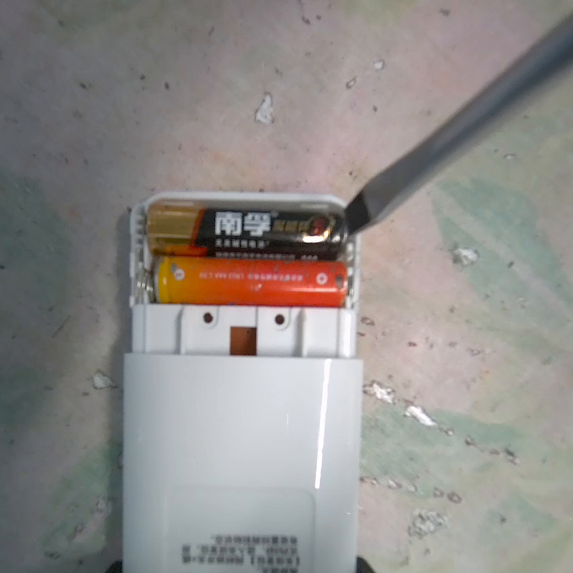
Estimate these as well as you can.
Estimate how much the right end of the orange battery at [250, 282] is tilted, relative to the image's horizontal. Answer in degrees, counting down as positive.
2
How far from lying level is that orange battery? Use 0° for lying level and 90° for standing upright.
3 deg
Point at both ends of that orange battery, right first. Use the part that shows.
[348, 286] and [153, 279]
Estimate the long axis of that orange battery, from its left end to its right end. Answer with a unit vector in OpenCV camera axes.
x=0.99, y=0.05, z=0.11
